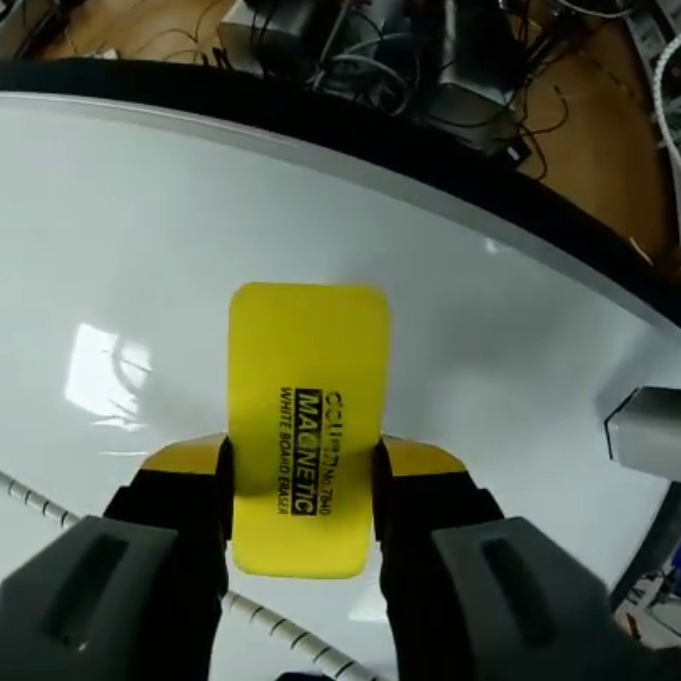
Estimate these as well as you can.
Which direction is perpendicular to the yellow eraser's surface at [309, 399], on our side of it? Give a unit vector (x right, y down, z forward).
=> x=0.08, y=0.06, z=-0.99
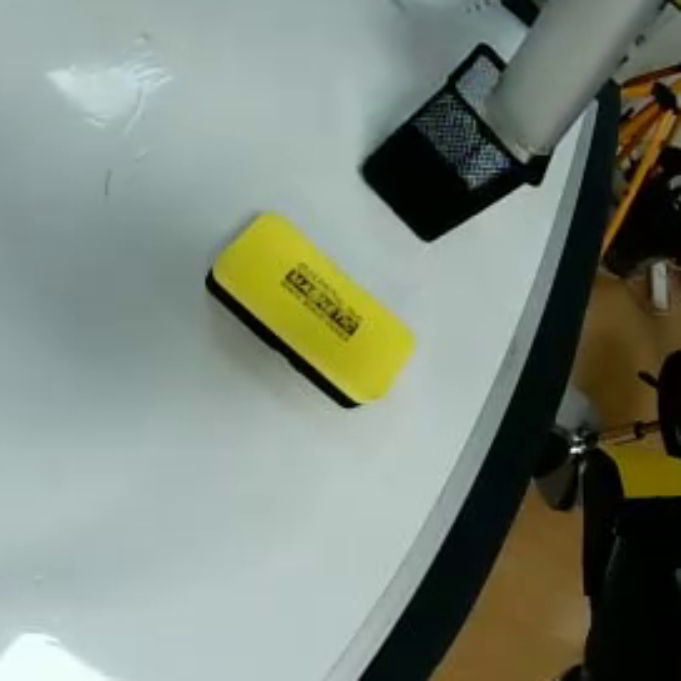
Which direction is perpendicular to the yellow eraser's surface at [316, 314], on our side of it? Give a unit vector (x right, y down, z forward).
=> x=0.36, y=-0.24, z=-0.90
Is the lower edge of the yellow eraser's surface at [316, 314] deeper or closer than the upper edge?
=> closer
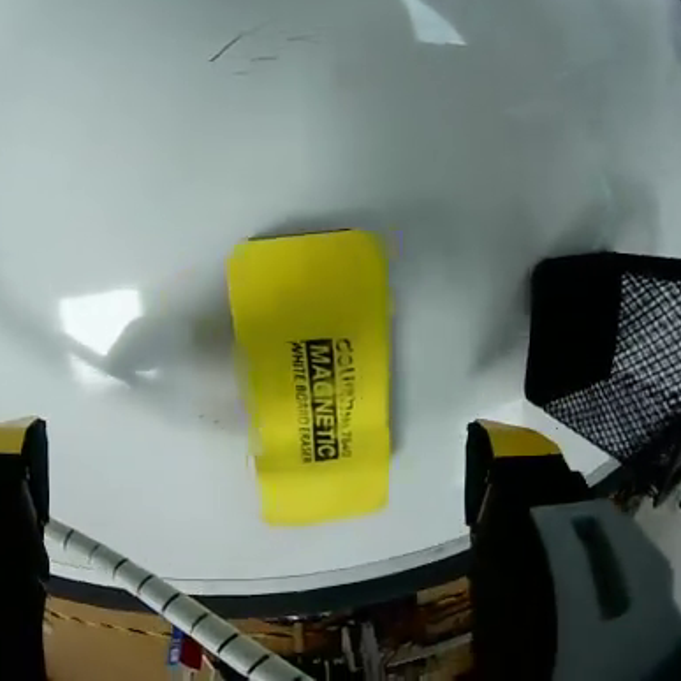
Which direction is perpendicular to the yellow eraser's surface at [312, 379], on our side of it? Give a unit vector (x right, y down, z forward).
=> x=0.14, y=0.27, z=-0.95
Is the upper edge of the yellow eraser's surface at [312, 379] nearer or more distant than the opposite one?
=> nearer
